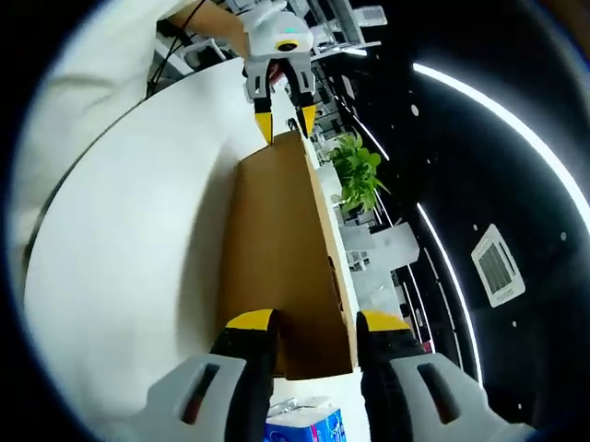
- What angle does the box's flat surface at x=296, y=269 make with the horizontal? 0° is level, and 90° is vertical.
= 88°
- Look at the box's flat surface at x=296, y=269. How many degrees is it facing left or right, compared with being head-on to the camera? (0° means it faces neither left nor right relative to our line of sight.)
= left by 30°
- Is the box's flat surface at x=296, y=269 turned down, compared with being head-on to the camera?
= no
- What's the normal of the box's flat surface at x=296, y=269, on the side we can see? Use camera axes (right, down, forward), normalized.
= (-0.47, -0.56, -0.68)
